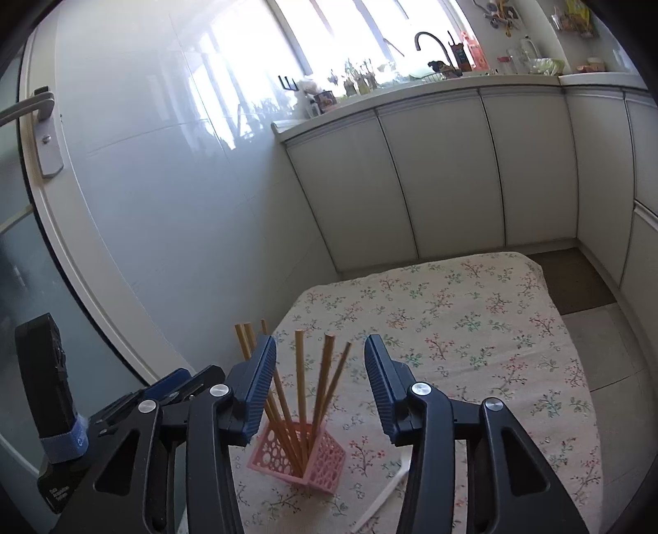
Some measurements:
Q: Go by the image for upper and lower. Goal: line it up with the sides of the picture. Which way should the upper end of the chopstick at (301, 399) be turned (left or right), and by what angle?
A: Turn it 3 degrees right.
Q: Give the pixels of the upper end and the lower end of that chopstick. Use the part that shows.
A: (299, 330) and (305, 468)
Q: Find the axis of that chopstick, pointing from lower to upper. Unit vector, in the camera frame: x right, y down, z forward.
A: (-0.02, -1.00, 0.08)
